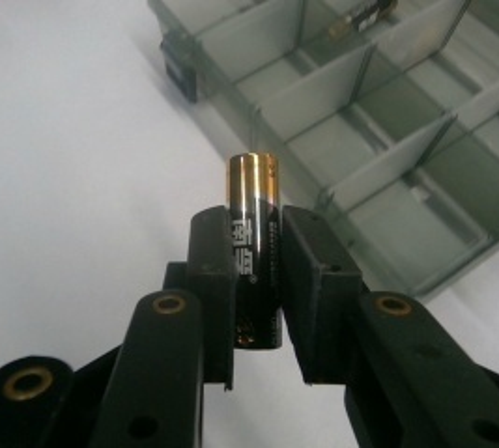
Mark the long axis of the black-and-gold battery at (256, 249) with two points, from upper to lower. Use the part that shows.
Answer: (250, 153) and (262, 348)
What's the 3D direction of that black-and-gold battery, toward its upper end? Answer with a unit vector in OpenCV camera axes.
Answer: [-0.06, -0.99, 0.09]
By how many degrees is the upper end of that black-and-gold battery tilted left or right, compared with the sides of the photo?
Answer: left by 3 degrees
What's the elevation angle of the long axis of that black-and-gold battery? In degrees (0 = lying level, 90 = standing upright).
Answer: 17 degrees
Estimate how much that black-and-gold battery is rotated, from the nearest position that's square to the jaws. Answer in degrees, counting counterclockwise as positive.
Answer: 4
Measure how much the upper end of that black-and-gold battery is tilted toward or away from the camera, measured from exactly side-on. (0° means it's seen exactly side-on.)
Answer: away from the camera by 1 degree
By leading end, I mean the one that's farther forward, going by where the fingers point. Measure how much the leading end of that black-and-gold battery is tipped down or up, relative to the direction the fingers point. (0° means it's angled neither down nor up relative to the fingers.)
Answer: up by 67 degrees
